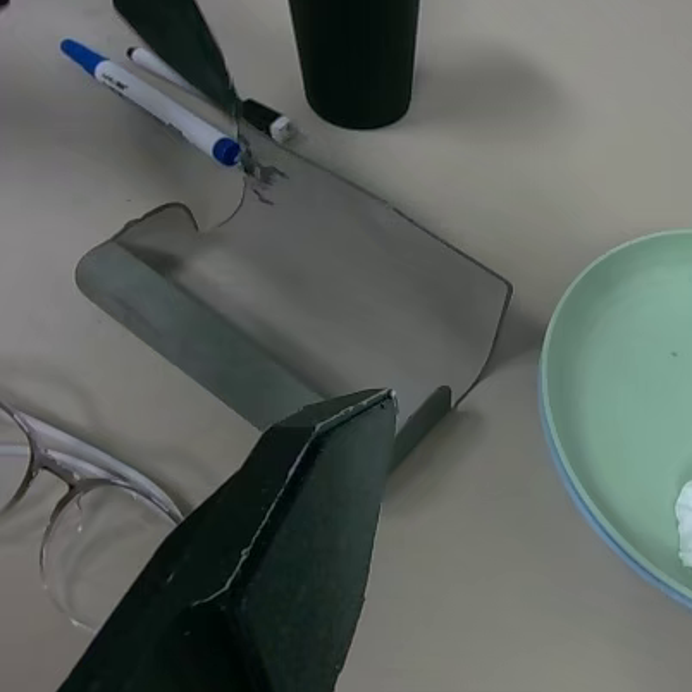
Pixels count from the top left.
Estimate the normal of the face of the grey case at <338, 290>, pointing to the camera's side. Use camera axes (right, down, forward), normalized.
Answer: [-0.03, -0.58, -0.82]
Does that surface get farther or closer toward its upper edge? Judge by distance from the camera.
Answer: Farther
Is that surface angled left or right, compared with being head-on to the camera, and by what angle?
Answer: 2° left
